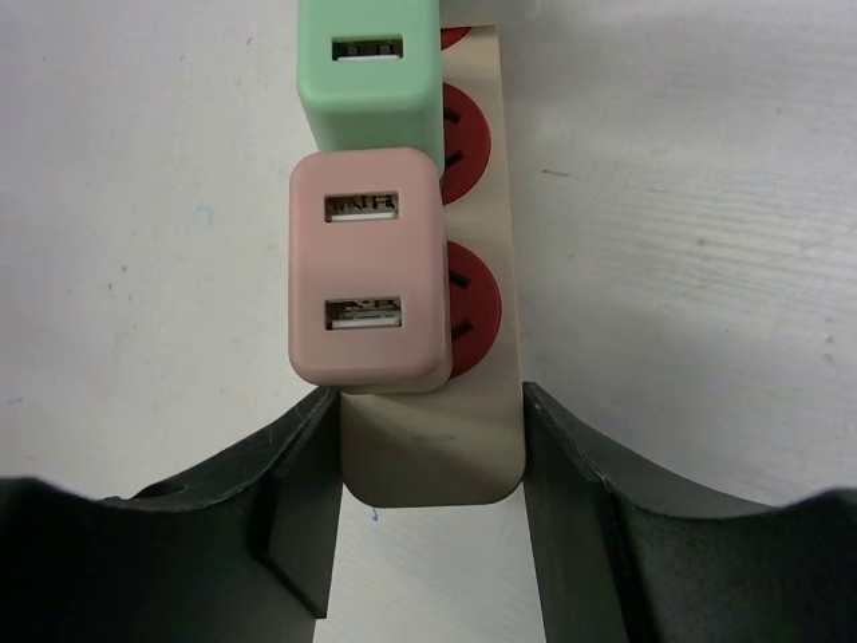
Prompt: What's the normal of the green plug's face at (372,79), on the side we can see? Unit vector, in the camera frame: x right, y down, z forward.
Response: x=0.02, y=-0.24, z=-0.97

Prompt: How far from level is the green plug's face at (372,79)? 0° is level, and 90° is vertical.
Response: 30°

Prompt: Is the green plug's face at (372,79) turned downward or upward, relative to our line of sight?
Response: Upward

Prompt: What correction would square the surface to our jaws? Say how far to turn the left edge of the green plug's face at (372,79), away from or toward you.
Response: Turn it 2° away from me

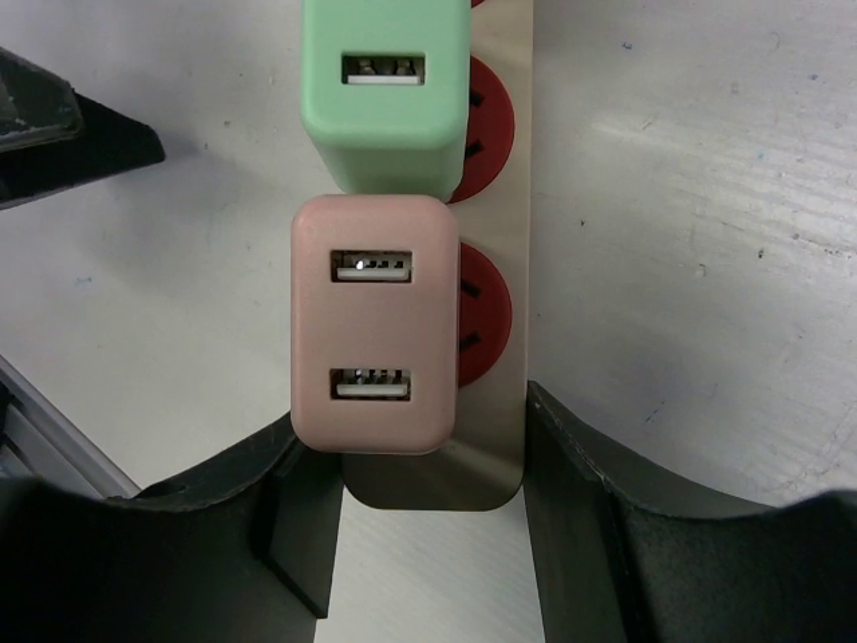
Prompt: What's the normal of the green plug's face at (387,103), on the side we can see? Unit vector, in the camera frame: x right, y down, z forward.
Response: x=-0.11, y=0.00, z=-0.99

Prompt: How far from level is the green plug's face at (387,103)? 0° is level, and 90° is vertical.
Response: 24°

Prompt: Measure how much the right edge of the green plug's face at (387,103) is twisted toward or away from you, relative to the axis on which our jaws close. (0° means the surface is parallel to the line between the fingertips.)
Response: 5° toward me

